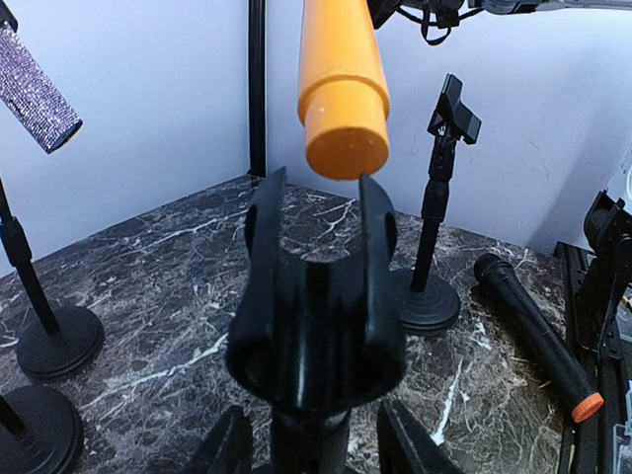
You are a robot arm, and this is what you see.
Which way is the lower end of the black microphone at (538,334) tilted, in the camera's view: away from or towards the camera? Towards the camera
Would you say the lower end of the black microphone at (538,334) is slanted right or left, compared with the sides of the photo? Right
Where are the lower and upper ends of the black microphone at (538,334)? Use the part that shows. (589,417) and (482,256)
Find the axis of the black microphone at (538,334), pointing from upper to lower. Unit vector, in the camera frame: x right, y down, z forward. [0.06, 0.50, -0.86]
